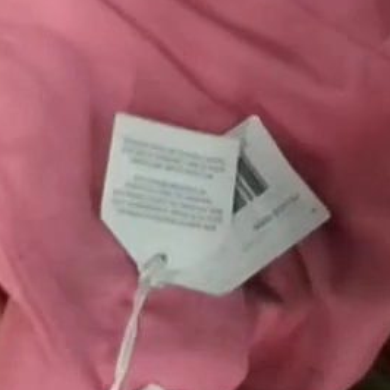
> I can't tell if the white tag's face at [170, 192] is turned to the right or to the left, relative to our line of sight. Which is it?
To the right.
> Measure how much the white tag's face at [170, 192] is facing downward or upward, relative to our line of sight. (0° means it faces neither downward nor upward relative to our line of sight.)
Upward by 10 degrees.
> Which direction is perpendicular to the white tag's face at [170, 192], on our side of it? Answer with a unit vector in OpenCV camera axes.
x=0.41, y=-0.16, z=-0.90
